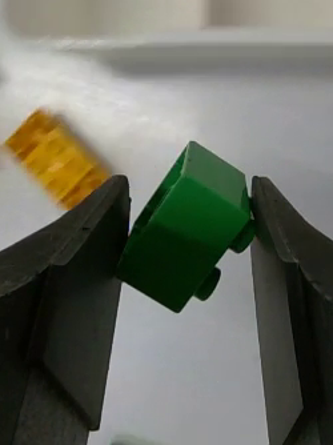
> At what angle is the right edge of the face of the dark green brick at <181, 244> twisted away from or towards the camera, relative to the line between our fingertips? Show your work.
Normal (right, down, forward): (-0.07, 0.48, -0.87)
Line between the fingertips: (1.00, 0.01, -0.09)
Result: 1 degree away
